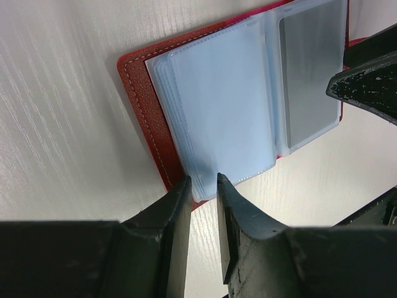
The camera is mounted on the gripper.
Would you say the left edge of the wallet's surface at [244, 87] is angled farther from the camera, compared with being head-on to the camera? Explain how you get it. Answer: Normal (right, down, forward): (0.44, 0.37, -0.82)
Result: nope
